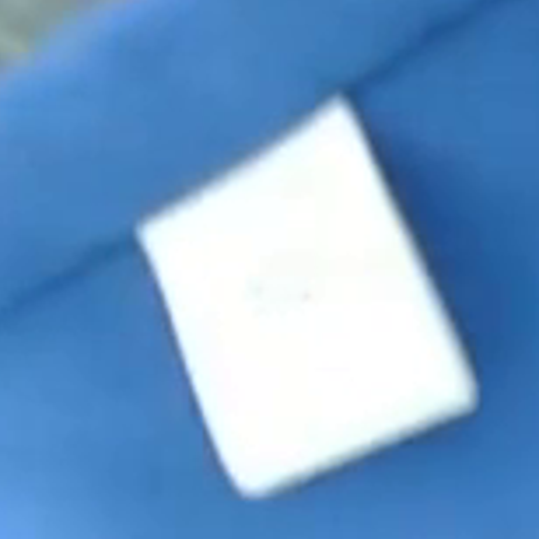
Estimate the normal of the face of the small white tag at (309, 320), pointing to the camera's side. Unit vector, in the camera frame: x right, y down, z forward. [-0.30, 0.39, -0.87]
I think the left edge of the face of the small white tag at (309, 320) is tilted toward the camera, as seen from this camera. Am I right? Nope
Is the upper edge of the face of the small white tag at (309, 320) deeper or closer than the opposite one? Closer
